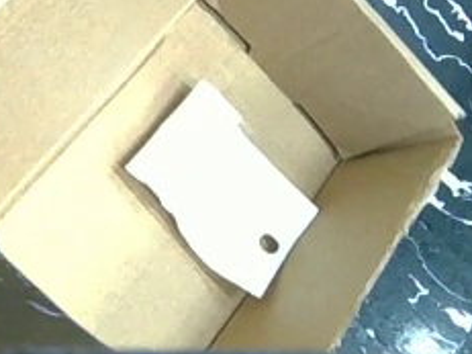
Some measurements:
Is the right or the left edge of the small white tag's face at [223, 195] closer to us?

left

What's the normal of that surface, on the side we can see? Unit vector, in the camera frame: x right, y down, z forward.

(0.55, -0.14, -0.83)

